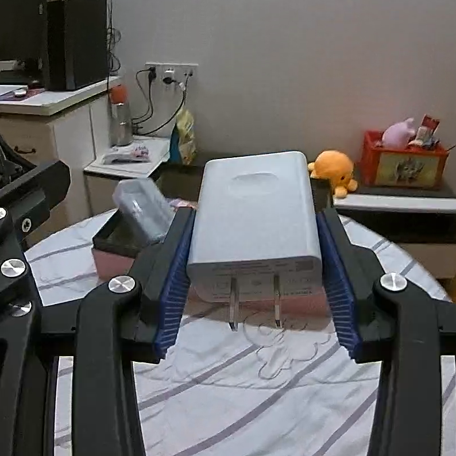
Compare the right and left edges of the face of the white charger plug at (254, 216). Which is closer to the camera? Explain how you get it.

Normal (right, down, forward): (-0.17, -0.64, -0.75)
Result: The right edge.

